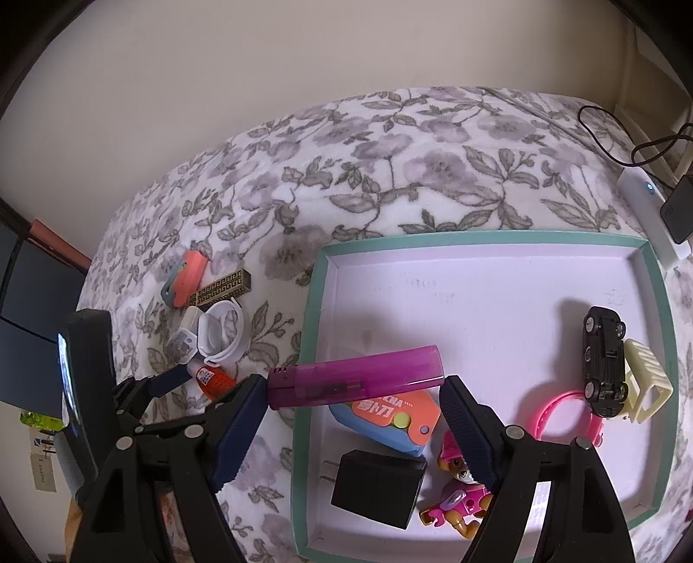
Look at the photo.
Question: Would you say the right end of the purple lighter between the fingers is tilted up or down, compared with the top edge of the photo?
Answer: up

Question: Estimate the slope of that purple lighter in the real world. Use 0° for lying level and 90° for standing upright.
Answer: 11°

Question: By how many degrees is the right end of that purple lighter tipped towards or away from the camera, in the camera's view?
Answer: towards by 6°

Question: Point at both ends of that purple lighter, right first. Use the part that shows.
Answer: (442, 363) and (266, 390)

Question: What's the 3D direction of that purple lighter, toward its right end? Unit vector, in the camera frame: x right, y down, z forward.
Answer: [0.98, -0.18, -0.06]

